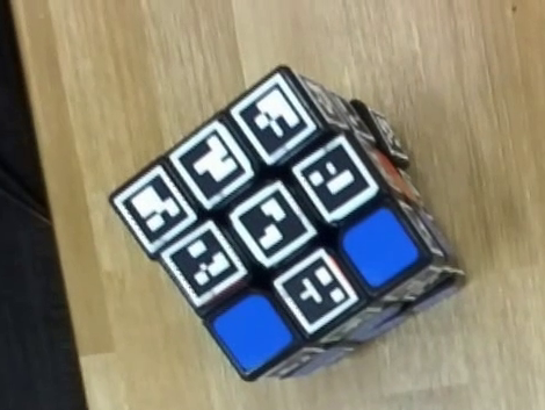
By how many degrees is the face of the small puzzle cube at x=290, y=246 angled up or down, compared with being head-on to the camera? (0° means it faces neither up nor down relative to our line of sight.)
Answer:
Up by 3 degrees
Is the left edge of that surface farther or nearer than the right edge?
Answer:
Farther
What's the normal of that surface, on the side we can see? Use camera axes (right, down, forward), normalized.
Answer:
x=-0.38, y=-0.10, z=-0.92
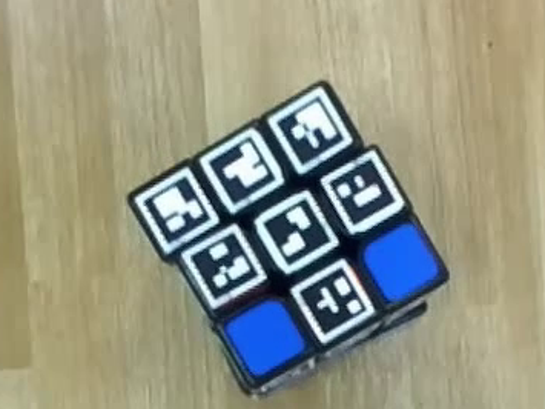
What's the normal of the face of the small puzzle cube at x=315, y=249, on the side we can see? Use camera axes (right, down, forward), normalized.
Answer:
x=-0.06, y=-0.20, z=-0.98
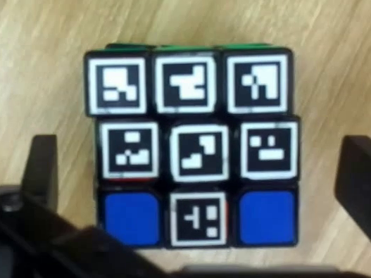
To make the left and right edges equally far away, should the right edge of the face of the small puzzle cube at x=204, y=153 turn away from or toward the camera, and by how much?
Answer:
Turn it toward the camera by 5 degrees
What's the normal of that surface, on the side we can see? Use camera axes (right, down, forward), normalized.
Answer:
x=0.06, y=0.18, z=-0.98
